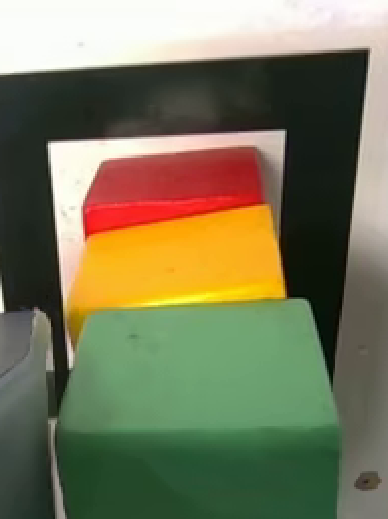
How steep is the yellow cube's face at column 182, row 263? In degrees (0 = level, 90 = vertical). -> 86 degrees
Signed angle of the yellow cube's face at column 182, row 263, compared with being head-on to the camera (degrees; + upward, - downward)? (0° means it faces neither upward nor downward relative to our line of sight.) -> 63
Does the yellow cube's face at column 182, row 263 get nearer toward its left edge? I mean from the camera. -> no
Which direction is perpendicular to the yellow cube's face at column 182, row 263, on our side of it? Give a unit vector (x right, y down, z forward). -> [-0.13, -0.89, -0.45]
